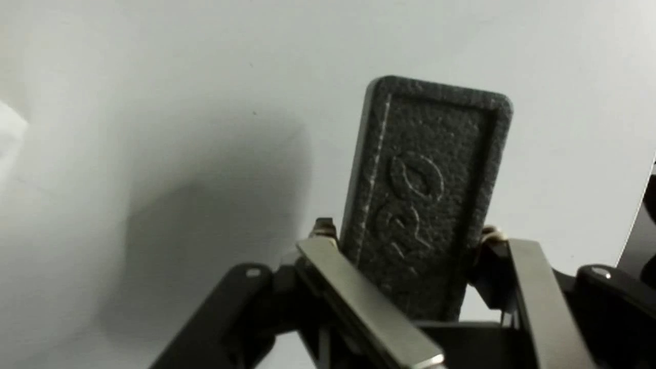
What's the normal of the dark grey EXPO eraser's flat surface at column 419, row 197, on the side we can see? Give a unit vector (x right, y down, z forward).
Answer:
x=0.02, y=0.16, z=-0.99
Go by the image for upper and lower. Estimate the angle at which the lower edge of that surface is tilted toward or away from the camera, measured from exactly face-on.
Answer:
away from the camera by 11°
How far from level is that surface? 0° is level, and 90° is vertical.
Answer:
6°
